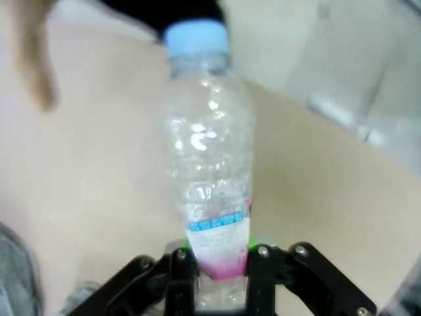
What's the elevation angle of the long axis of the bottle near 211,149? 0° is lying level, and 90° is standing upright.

6 degrees.

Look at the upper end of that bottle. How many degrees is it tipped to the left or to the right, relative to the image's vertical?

5 degrees to the left.

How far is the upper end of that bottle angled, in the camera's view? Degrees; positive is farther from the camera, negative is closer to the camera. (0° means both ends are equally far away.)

-1

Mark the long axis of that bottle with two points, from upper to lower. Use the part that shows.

200,19 and 221,279

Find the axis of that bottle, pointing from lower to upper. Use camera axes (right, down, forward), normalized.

[-0.08, -1.00, -0.04]

